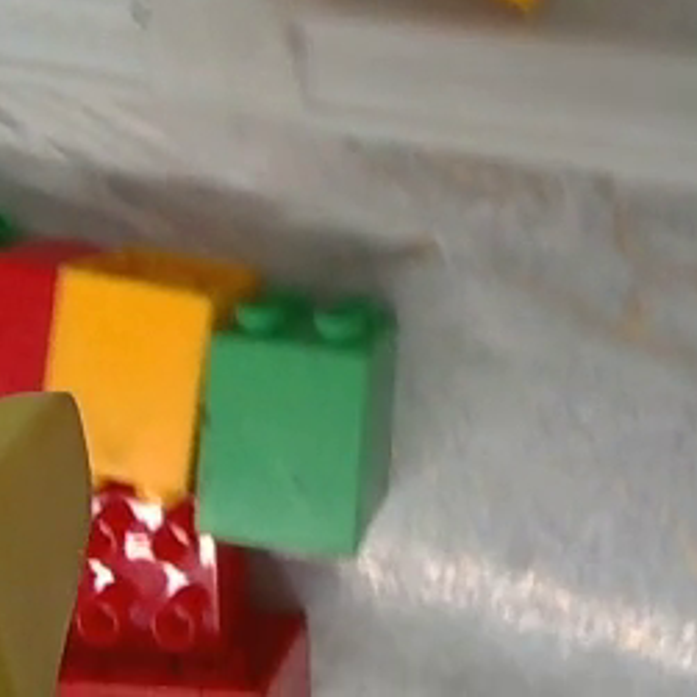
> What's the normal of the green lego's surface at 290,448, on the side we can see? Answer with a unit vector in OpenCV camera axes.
x=-0.22, y=0.22, z=-0.95
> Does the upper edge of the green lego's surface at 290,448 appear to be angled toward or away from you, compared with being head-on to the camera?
Toward me
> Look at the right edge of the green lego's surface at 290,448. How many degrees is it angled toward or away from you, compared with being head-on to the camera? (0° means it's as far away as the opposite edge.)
Toward me by 16°
